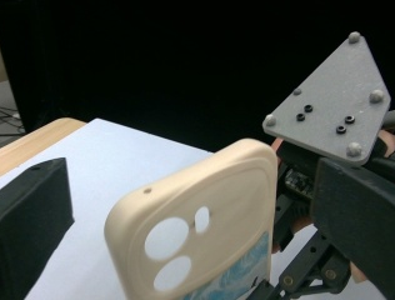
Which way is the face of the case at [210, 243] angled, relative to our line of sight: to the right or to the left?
right
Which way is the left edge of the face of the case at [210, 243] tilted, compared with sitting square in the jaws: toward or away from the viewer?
toward
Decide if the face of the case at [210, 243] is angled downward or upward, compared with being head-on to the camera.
down
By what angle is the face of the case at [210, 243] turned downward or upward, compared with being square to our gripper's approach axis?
down by 8°
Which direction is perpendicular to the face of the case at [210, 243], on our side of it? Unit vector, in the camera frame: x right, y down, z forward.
[0.60, 0.36, -0.71]
